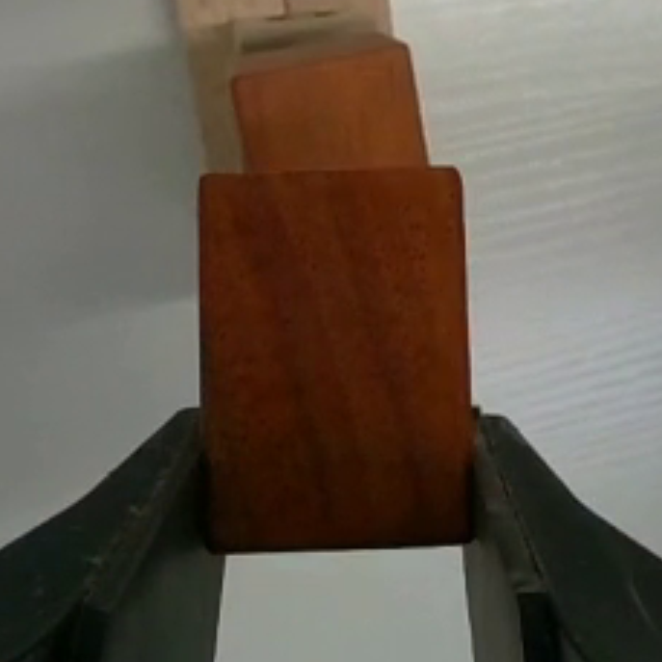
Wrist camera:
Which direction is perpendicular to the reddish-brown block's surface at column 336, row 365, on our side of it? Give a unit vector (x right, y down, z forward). x=-0.02, y=0.03, z=-1.00
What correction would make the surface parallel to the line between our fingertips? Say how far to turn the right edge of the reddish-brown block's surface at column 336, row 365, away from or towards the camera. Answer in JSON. {"turn": "towards", "degrees": 2}
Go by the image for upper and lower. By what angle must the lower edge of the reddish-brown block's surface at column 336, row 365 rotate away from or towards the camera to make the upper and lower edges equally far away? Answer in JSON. {"turn": "towards", "degrees": 4}
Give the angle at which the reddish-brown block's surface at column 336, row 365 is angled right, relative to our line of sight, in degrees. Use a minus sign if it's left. -1
